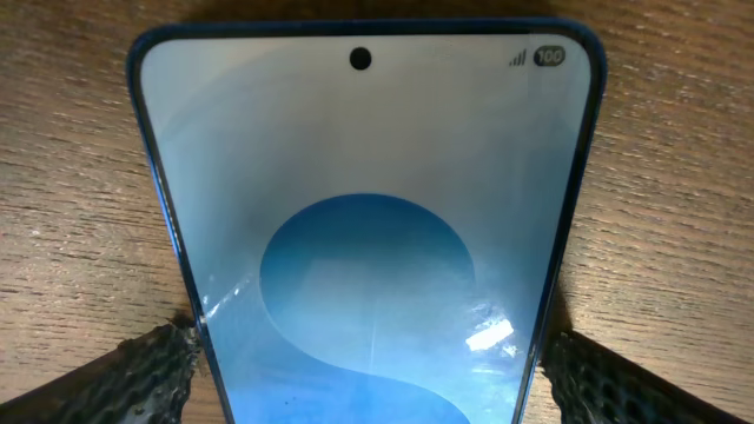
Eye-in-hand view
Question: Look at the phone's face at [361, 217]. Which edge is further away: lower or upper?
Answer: lower

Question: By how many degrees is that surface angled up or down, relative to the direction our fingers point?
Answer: down by 1 degree

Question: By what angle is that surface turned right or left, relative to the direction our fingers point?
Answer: 0 degrees

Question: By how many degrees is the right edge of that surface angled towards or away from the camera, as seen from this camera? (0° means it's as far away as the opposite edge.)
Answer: towards by 3 degrees

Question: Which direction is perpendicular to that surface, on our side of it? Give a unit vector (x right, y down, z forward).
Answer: (-0.01, 0.45, -0.89)

